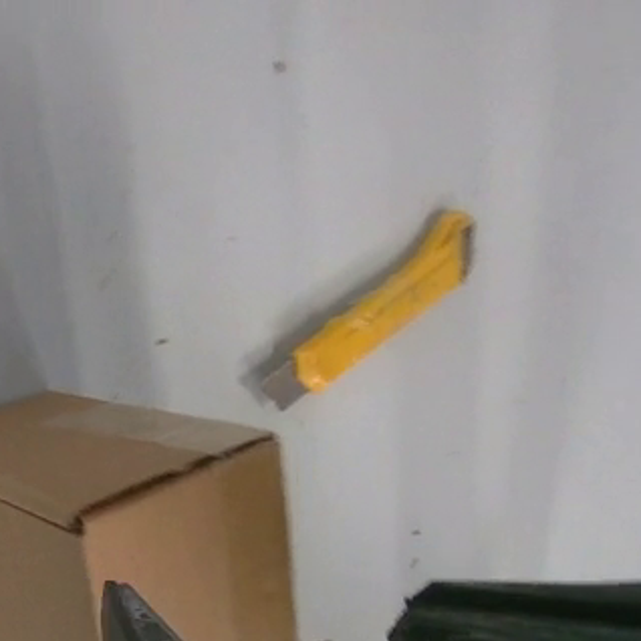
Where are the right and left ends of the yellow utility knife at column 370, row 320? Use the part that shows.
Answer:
column 481, row 230 and column 272, row 400
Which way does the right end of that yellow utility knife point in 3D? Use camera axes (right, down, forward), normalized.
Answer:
[0.57, -0.46, 0.68]
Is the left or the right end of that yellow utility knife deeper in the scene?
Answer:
Right.
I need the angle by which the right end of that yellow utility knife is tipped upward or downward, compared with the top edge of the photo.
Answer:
Up by 39 degrees.
